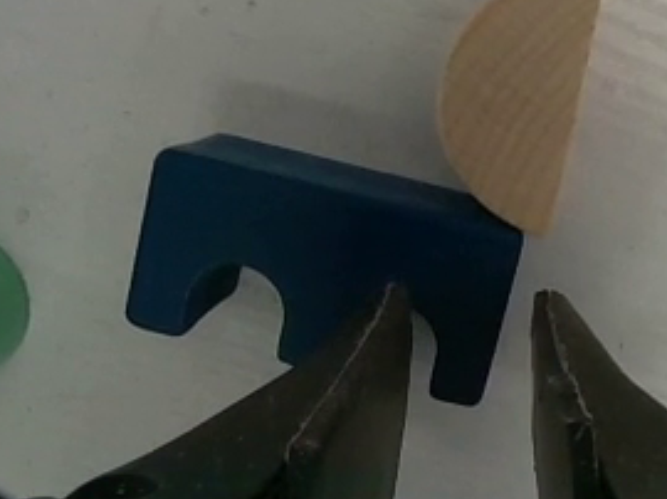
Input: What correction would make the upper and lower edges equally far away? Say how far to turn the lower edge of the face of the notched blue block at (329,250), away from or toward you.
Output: turn it toward me by 12 degrees
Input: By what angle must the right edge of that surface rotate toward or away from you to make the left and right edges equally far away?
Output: turn it away from me by 12 degrees
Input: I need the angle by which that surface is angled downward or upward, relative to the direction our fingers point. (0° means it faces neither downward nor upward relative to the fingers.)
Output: upward by 41 degrees
